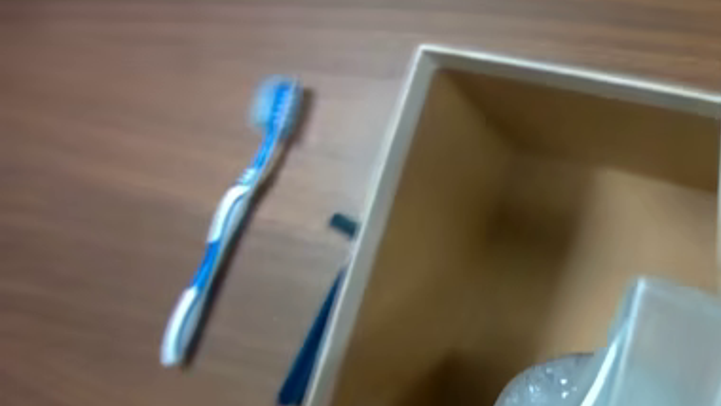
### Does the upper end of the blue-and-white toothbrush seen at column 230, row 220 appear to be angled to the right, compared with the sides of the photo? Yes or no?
yes

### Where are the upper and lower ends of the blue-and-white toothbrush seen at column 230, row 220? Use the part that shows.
column 295, row 80 and column 162, row 364

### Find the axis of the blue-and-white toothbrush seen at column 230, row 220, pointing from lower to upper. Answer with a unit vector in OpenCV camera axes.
(0.42, -0.91, 0.03)

